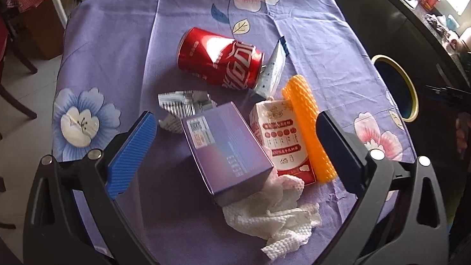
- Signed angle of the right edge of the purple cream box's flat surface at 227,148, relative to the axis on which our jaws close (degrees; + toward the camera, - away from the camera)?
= -1
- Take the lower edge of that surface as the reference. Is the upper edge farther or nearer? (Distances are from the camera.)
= farther
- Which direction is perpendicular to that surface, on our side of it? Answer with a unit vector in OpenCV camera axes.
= (0.03, -0.52, -0.86)
